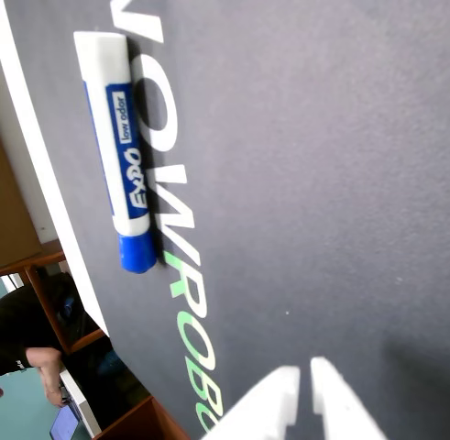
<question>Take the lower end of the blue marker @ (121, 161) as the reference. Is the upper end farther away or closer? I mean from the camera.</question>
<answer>Closer.</answer>
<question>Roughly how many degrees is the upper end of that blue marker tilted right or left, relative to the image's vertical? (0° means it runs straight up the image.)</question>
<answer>Left by 10 deg.</answer>
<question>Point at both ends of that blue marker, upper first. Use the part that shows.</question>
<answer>(100, 32) and (141, 273)</answer>
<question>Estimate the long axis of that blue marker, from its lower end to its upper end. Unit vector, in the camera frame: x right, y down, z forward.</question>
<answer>[0.00, -0.86, -0.52]</answer>
